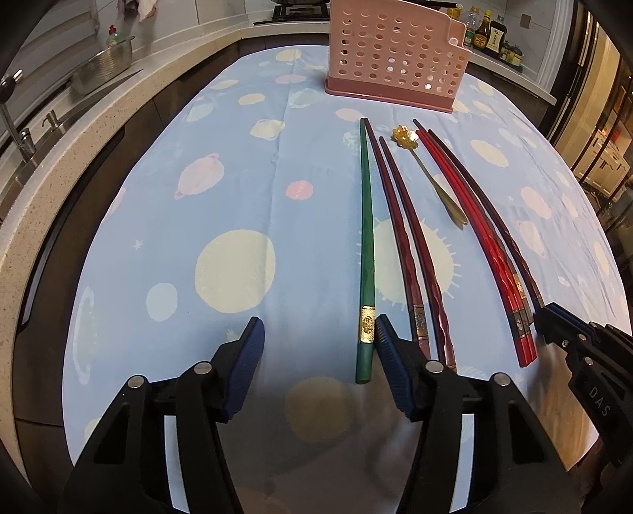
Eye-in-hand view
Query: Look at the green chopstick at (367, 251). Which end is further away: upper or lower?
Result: Upper
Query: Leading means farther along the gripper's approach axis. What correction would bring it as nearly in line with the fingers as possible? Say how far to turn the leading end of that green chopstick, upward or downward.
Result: Turn it down by 45 degrees
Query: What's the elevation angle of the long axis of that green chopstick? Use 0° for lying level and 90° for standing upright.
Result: 0 degrees
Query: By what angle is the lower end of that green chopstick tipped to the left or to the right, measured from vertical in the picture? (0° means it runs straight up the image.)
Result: 0 degrees
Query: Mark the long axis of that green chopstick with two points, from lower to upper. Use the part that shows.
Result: (363, 383) and (361, 119)
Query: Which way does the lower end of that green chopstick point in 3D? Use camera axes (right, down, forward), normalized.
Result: (-0.10, 0.86, -0.49)
